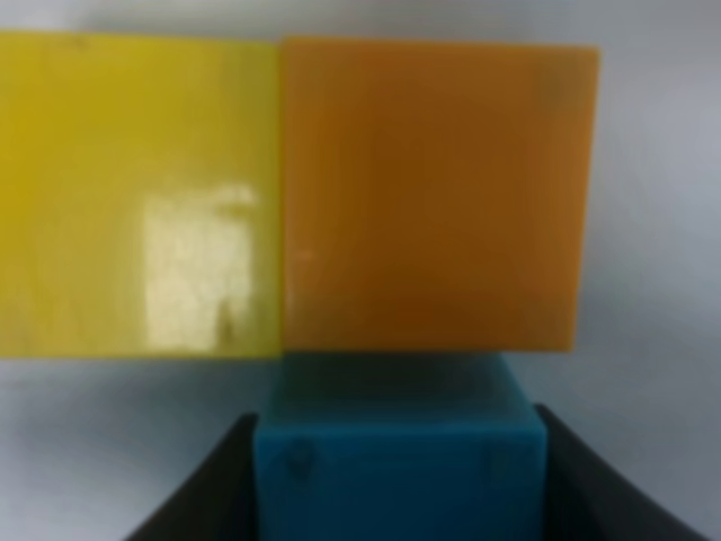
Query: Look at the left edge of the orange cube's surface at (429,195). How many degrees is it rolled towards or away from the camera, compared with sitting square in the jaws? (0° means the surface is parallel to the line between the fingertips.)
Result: 0 degrees
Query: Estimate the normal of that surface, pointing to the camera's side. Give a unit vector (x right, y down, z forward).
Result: x=0.04, y=0.16, z=-0.99
